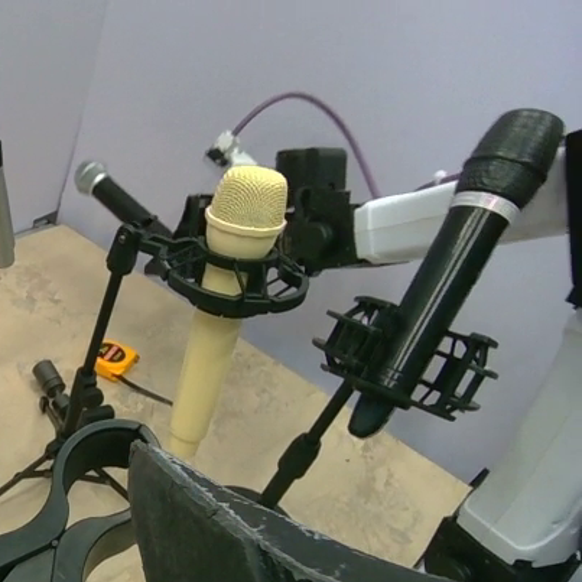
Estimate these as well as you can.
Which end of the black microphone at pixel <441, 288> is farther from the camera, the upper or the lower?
The upper end.
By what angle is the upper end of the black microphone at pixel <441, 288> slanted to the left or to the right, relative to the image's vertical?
29 degrees to the right.
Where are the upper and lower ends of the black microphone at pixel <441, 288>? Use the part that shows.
<540, 110> and <360, 438>
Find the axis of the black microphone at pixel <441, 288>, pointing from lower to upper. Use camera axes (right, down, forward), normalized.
x=0.41, y=-0.89, z=0.19
